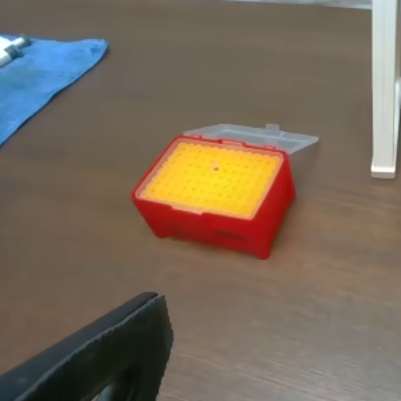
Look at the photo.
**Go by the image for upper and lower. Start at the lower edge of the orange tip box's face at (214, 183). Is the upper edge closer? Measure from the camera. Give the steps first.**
Normal (right, down, forward): (-0.28, -0.65, -0.71)
Result: no

